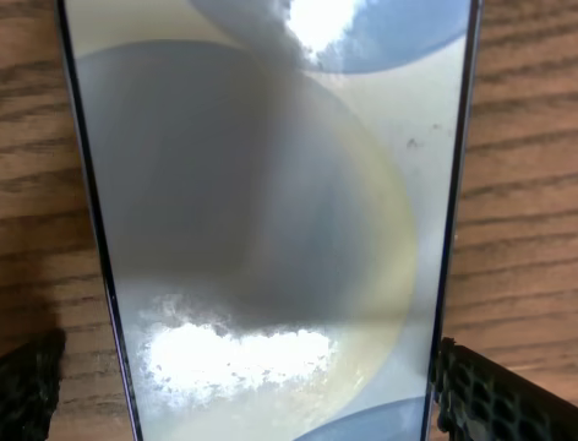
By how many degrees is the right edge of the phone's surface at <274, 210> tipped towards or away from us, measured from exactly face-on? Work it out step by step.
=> Normal (right, down, forward): (0.13, 0.34, -0.93)
Result: away by 6 degrees
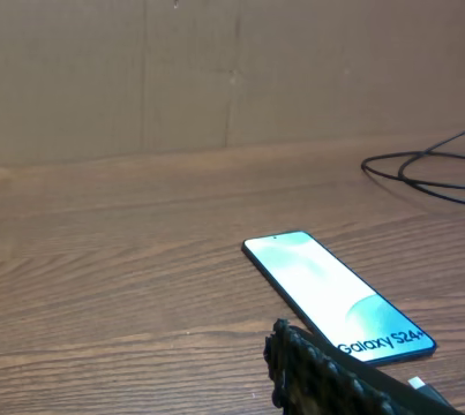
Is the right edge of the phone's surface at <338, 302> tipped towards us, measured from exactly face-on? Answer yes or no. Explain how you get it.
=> Normal (right, down, forward): (0.11, -0.85, -0.51)
Result: no
